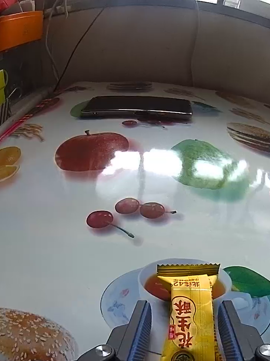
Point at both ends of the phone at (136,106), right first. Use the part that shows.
(192,111) and (80,107)

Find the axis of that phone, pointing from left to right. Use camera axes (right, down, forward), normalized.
(0.99, 0.07, -0.10)

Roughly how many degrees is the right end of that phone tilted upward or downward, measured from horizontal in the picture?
2 degrees downward.

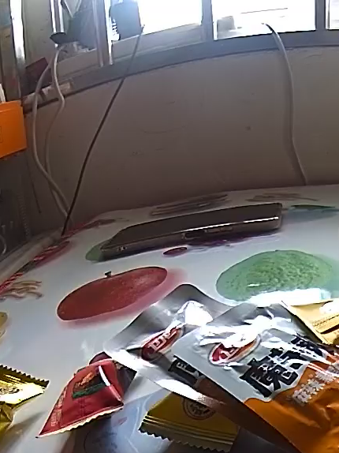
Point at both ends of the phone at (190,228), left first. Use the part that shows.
(99,247) and (283,216)

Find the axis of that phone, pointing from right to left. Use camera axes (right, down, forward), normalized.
(-0.95, 0.14, 0.27)

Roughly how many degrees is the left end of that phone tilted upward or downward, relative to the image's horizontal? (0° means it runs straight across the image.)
10 degrees downward.

